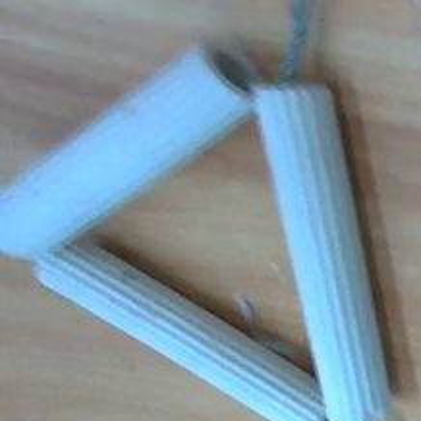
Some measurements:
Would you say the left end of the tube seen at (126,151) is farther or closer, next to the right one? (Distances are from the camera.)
Farther
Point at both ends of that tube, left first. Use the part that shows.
(5,253) and (237,56)
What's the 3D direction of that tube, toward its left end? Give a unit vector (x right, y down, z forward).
(-0.54, 0.51, 0.66)
